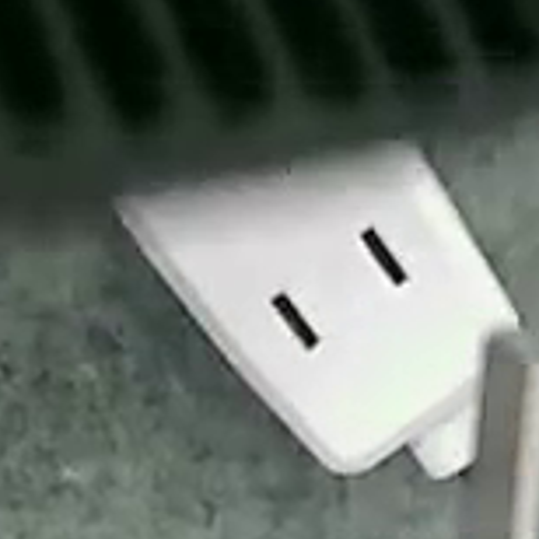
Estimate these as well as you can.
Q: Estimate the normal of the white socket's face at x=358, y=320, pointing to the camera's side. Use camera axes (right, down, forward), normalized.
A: [-0.04, 0.16, -0.99]
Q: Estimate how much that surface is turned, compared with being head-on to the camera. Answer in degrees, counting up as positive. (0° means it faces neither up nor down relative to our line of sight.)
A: -11
